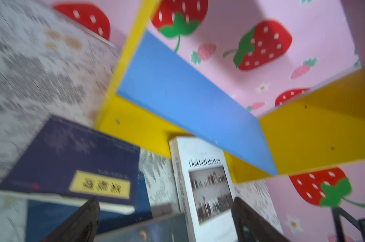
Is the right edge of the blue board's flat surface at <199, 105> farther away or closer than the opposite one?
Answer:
Farther away
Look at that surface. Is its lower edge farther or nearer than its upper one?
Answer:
Nearer
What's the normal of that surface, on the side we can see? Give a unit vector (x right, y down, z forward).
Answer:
(0.64, -0.45, -0.62)
